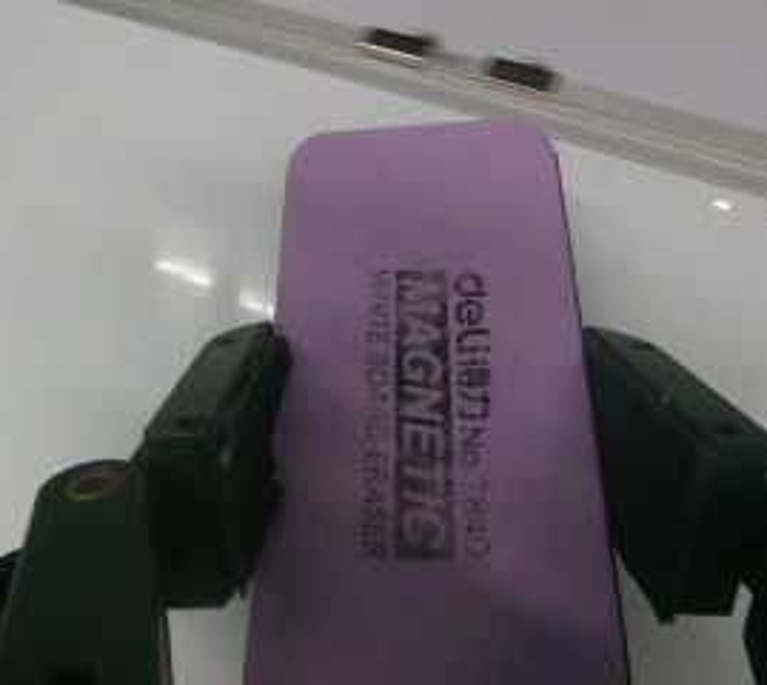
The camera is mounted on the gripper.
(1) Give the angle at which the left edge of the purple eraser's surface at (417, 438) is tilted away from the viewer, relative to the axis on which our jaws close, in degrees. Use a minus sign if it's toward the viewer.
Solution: 7
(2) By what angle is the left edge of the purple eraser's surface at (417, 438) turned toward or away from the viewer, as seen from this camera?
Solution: Away by 2 degrees
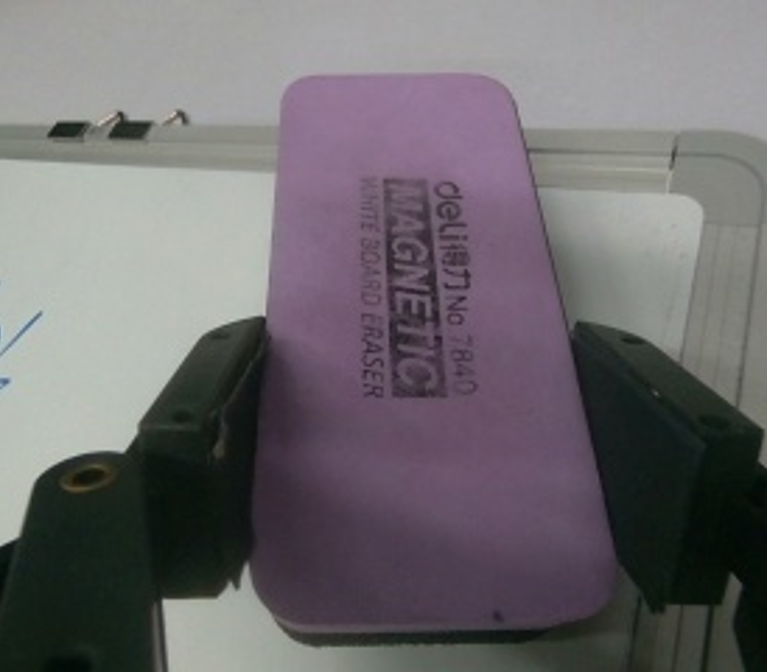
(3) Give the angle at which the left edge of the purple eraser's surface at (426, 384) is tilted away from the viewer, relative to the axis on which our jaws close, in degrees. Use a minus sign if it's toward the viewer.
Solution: 2
